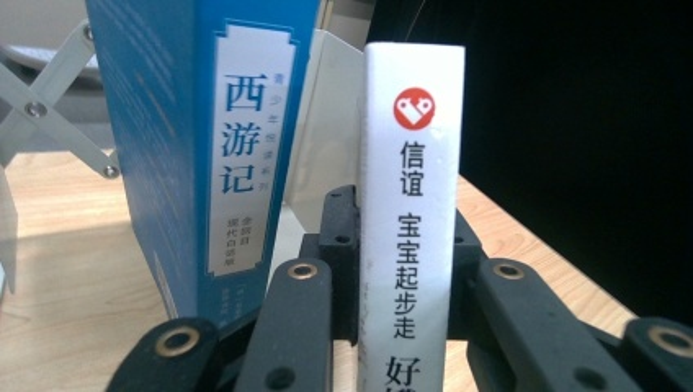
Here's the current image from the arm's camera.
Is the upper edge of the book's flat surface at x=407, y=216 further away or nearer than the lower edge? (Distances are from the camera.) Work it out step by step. Normal (right, down, forward): x=-0.01, y=0.20, z=-0.98
Result: nearer
